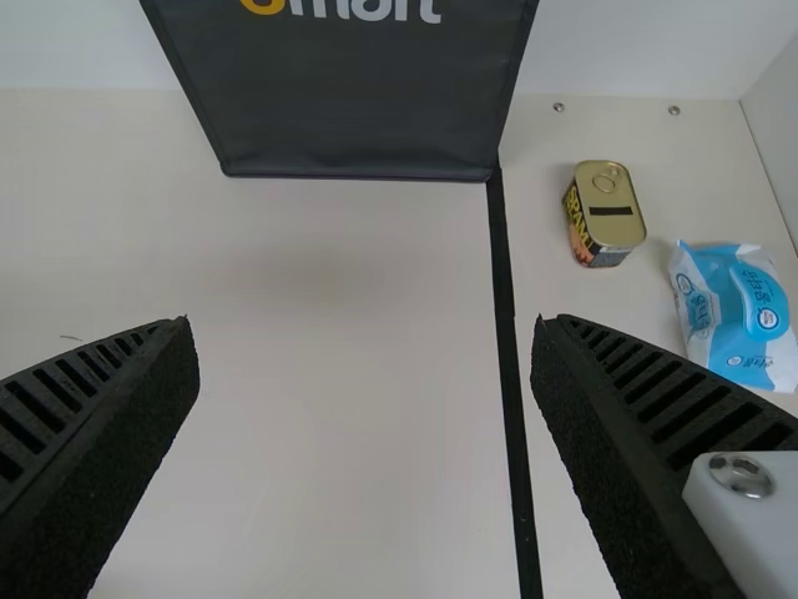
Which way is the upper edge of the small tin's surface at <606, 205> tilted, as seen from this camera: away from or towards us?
Away

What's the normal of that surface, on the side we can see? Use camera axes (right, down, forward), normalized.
[-0.02, -0.42, -0.91]

